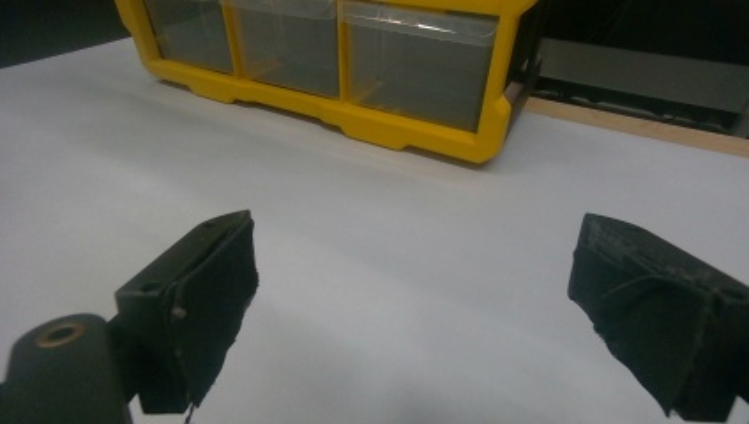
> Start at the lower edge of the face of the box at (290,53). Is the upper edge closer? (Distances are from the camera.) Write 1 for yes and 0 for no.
1
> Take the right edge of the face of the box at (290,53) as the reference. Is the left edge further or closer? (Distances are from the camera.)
Further
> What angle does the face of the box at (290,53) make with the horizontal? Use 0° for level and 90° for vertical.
89°
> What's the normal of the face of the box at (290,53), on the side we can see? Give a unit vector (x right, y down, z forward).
[-0.49, 0.56, -0.67]
